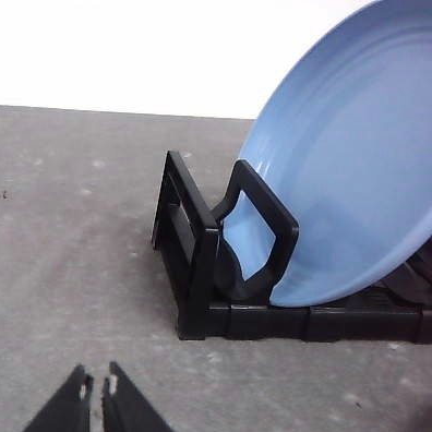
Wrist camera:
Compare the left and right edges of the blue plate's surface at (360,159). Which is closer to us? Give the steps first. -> Normal (right, down, forward): (-0.85, -0.33, -0.42)
Result: Right
